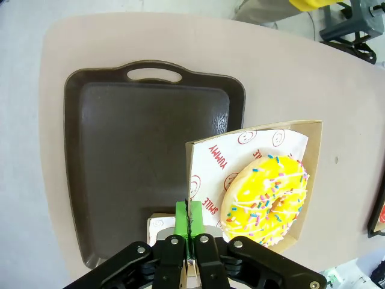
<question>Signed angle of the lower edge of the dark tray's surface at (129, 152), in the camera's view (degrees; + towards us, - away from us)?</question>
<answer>-14</answer>
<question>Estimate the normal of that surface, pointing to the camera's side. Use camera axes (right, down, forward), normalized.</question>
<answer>[0.11, 0.20, -0.97]</answer>
